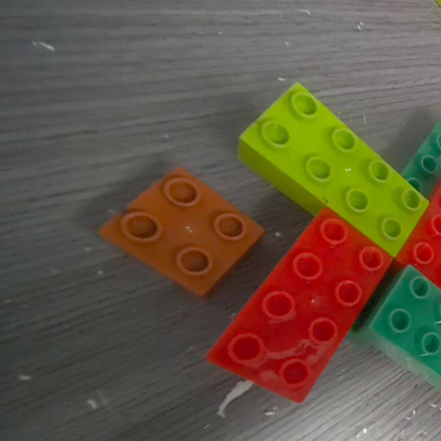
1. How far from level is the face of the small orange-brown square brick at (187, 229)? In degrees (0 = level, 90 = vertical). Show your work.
Normal (right, down, forward): [0.05, -0.26, -0.97]
Up: [0.02, -0.28, -0.96]
Result: 2 degrees.
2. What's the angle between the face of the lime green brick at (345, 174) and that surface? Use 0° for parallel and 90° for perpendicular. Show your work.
Normal (right, down, forward): [-0.06, -0.26, -0.96]
Other normal: [0.05, -0.26, -0.97]
Result: 6 degrees.
